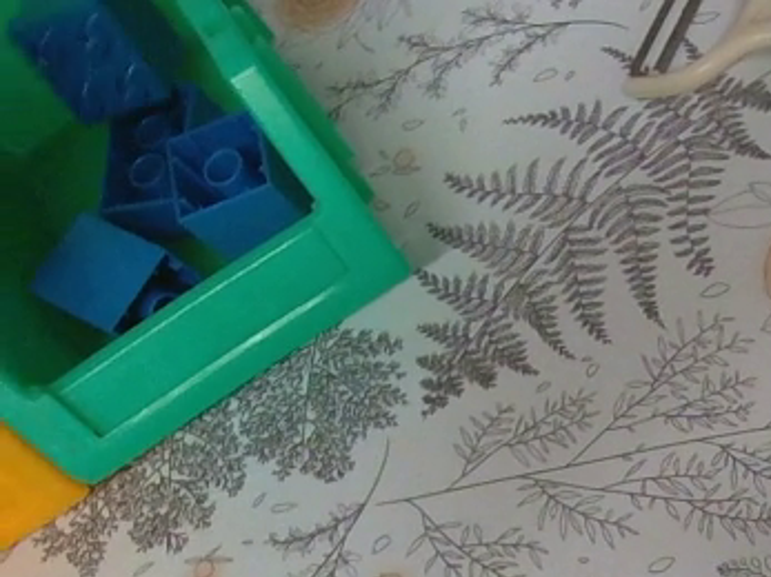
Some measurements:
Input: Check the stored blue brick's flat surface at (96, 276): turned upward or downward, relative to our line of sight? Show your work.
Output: Normal (right, down, forward): x=-0.47, y=-0.47, z=-0.75
Result: Upward
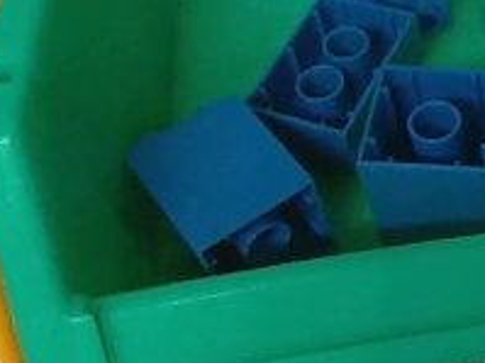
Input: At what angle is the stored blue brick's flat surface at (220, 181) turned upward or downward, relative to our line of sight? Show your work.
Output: Normal (right, down, forward): x=-0.28, y=-0.56, z=-0.78
Result: 36 degrees upward
